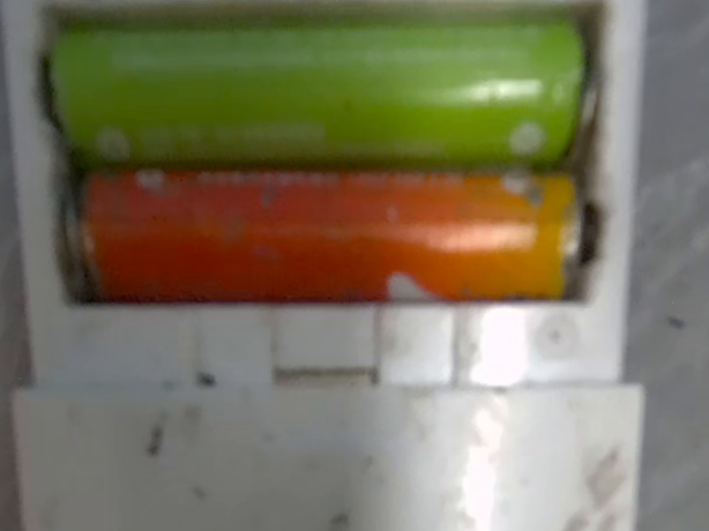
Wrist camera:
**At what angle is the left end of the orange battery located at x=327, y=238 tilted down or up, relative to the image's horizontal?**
Down by 1°

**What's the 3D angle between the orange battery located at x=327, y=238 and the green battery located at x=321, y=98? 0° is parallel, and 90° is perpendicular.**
1°

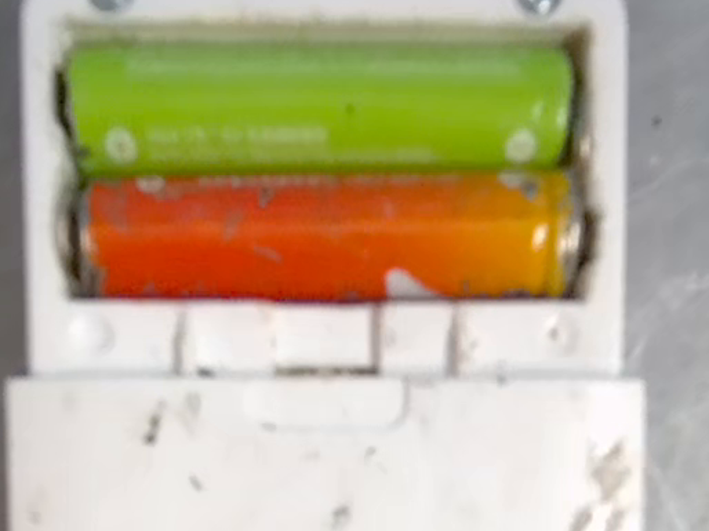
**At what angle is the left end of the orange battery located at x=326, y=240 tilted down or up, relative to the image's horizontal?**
Down by 1°

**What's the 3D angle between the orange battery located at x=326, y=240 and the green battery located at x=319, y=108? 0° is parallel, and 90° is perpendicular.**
1°

